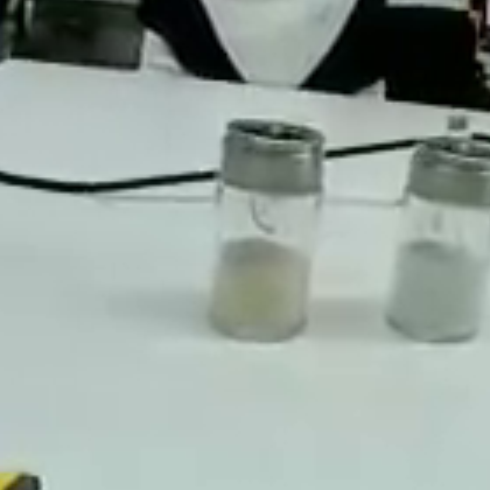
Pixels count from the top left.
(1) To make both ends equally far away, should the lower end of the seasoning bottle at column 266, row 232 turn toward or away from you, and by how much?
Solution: Turn it 18 deg toward me.
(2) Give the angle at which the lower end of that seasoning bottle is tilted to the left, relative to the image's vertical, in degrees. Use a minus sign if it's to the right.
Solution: 5
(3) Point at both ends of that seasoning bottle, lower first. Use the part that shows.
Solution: column 258, row 341 and column 276, row 124
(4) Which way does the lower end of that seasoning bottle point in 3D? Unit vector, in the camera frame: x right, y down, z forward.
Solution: [-0.07, 0.94, 0.32]
